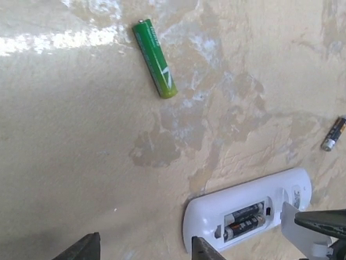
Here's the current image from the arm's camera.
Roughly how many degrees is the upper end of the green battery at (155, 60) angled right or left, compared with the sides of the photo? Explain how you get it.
Ends: upper (140, 20); lower (170, 97)
Result: Left by 22°.
